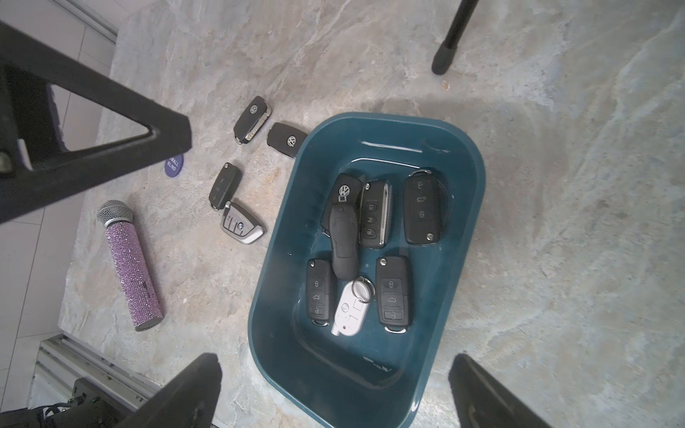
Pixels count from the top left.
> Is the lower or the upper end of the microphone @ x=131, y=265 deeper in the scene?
upper
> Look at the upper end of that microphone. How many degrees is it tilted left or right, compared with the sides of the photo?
left by 17°
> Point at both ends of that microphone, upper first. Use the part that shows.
x=111, y=200 and x=150, y=327
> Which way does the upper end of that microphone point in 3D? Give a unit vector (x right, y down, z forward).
(-0.57, -0.74, 0.36)
